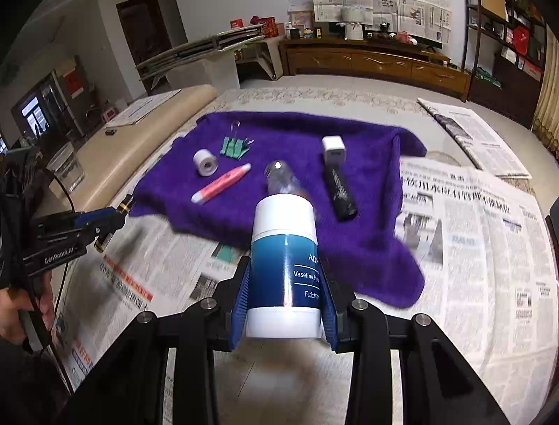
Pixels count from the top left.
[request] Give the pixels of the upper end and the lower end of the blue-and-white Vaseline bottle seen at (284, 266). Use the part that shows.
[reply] (283, 193) and (285, 339)
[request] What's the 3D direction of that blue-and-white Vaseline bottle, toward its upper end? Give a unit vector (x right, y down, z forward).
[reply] [-0.01, -0.85, 0.52]
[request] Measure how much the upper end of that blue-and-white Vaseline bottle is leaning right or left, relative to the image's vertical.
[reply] 1 deg left
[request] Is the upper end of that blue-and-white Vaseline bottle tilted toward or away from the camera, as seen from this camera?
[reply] away from the camera
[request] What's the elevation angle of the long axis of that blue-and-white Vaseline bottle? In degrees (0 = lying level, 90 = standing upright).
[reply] 6 deg
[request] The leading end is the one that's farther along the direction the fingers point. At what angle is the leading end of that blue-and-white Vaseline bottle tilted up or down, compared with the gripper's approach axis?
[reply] 43 deg up
